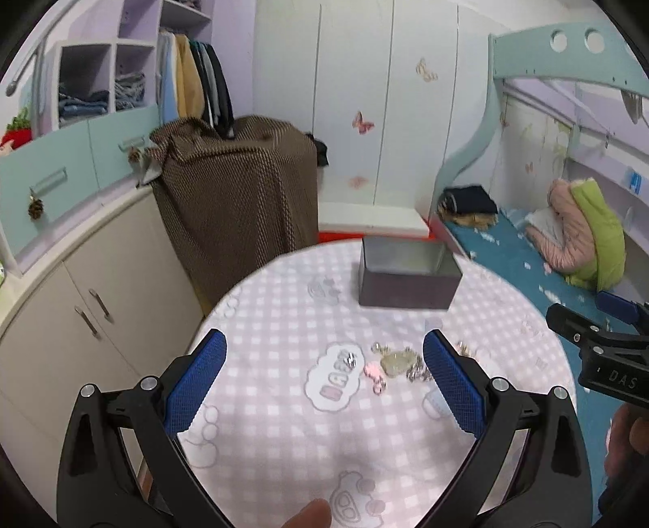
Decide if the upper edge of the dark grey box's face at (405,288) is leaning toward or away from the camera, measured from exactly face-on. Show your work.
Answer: Normal (right, down, forward): (-0.10, 0.58, -0.81)
Result: toward
